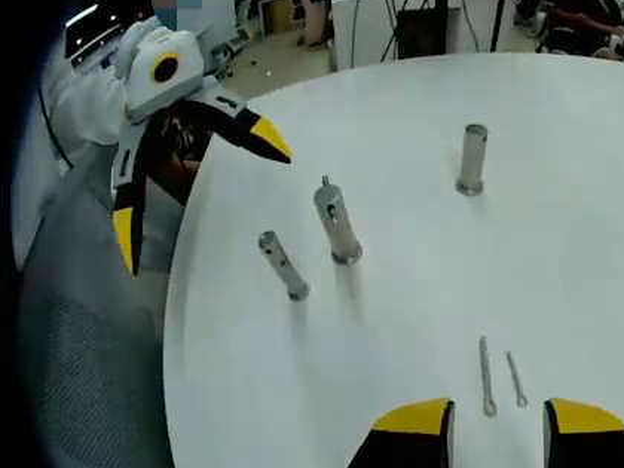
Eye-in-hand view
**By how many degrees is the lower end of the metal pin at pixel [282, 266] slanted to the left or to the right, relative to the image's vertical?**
33° right

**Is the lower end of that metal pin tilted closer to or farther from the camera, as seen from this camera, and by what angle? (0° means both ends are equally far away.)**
47° farther

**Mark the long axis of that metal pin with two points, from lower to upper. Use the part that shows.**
[303, 297] and [262, 233]

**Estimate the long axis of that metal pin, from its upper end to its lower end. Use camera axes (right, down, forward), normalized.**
[0.31, 0.65, 0.70]

